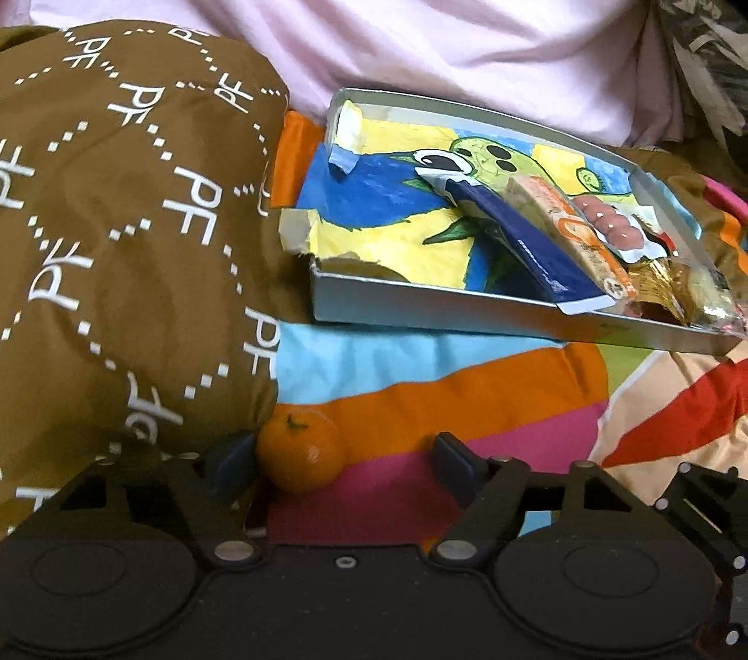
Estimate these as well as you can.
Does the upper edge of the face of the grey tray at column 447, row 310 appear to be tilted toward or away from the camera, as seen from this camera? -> toward
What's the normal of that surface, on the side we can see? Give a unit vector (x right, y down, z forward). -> x=-0.01, y=0.86, z=-0.51
